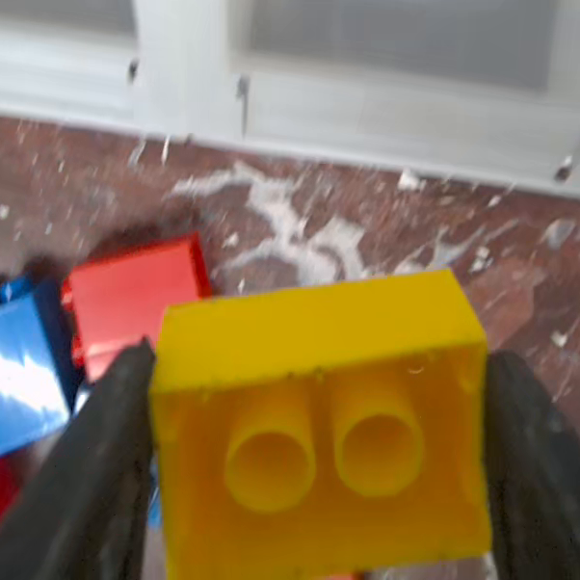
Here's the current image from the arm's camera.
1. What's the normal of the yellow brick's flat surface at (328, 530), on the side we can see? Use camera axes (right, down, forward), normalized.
[0.04, 0.37, -0.93]
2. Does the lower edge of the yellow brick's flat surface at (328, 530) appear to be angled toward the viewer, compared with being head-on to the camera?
Nope
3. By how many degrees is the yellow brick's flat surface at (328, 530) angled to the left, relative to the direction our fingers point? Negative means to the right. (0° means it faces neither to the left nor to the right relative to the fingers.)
-4
